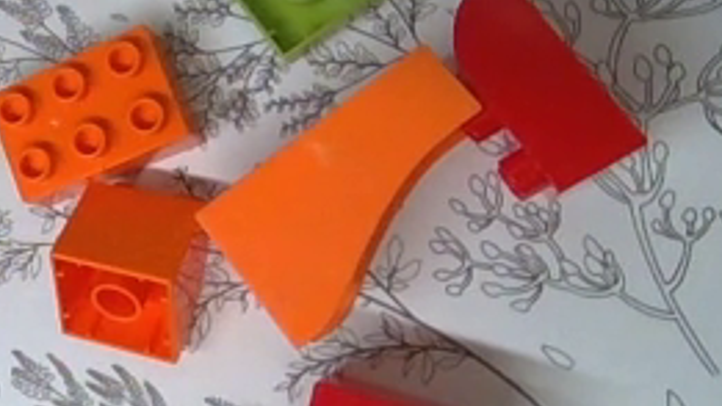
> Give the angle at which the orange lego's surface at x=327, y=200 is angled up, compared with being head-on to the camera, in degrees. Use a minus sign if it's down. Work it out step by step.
Normal (right, down, forward): x=-0.09, y=-0.06, z=-0.99
Result: 3
